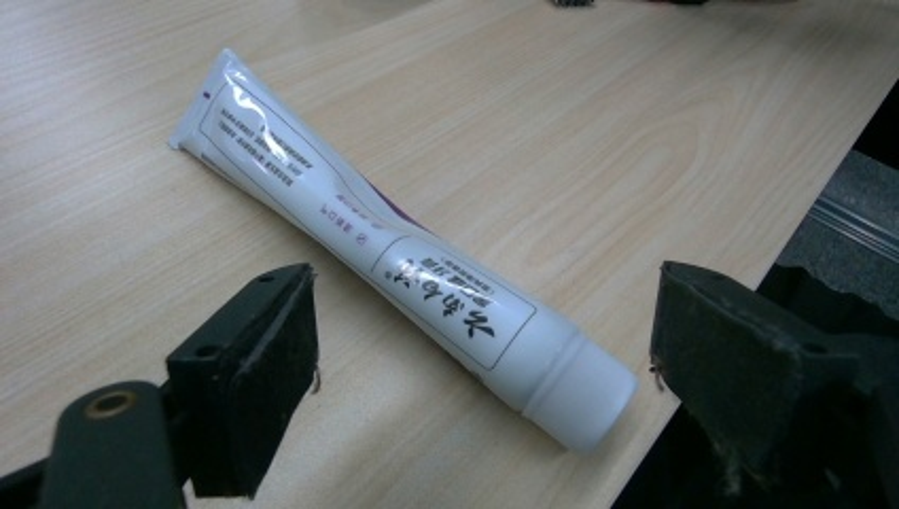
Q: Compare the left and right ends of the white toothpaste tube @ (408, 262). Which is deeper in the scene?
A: Left.
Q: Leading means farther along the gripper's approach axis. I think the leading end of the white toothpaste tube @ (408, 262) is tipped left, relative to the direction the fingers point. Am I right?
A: Yes.
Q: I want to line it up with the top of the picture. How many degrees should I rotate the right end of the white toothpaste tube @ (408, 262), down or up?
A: Turn it 38° up.
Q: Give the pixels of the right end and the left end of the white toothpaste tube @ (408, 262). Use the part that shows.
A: (613, 421) and (189, 91)
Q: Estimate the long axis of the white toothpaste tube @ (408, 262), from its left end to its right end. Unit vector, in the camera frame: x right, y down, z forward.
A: x=0.75, y=0.55, z=-0.36
